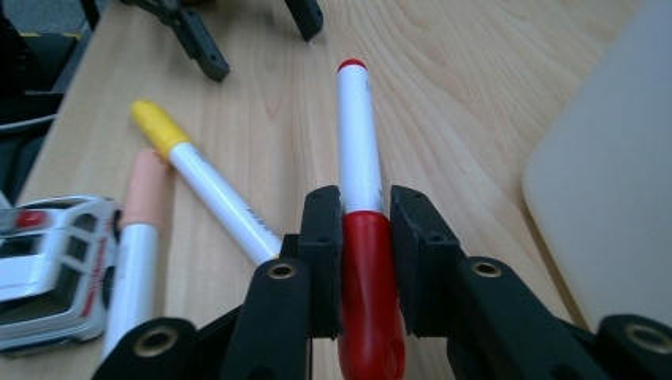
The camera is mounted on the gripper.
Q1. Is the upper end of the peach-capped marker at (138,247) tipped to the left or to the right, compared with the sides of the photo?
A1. to the right

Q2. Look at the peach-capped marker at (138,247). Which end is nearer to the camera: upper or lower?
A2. the lower end

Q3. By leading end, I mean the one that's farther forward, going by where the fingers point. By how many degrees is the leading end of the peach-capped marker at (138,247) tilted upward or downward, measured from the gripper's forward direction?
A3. 39 degrees upward

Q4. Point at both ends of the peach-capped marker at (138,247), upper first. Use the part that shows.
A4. (153,149) and (121,357)

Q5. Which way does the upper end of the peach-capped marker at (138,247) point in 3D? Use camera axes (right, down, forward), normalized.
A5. (-0.17, -0.83, 0.54)

